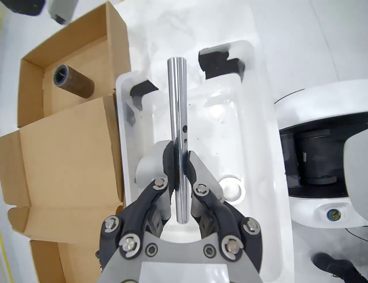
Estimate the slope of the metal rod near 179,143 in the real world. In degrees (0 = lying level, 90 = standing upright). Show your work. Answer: Ends: upper 177,57; lower 182,223
Axis, lower to upper (right, down, forward): [-0.03, -0.98, -0.19]
Up: [-0.20, -0.12, -0.97]
Result: 18 deg
